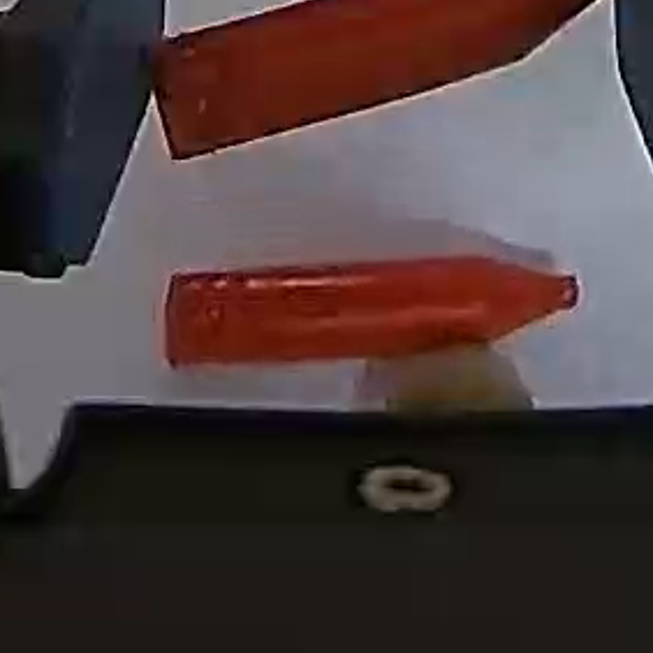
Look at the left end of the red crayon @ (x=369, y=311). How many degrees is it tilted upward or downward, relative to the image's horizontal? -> Down by 5 degrees
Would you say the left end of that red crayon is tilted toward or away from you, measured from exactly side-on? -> Toward
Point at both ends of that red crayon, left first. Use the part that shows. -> (x=163, y=323) and (x=576, y=290)
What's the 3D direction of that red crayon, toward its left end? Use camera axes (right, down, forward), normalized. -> [-0.99, 0.08, -0.14]
